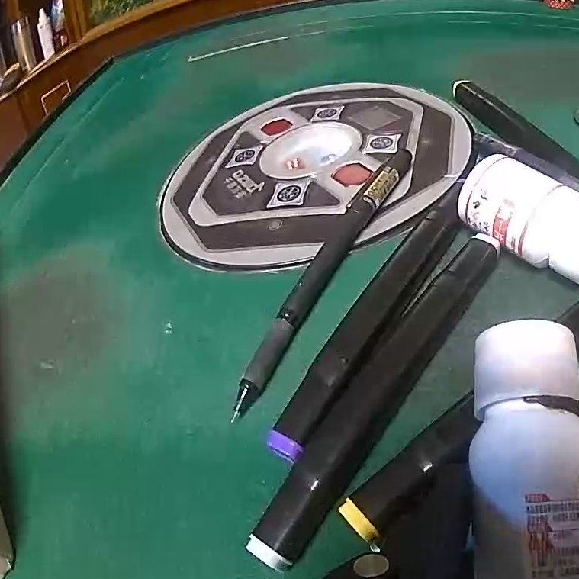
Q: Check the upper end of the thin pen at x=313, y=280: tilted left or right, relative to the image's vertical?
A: right
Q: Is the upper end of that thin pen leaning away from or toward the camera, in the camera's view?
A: away
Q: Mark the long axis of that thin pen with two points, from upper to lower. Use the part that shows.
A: x=406, y=149 and x=236, y=420
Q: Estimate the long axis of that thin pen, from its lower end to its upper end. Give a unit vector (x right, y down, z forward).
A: x=0.49, y=-0.74, z=0.46
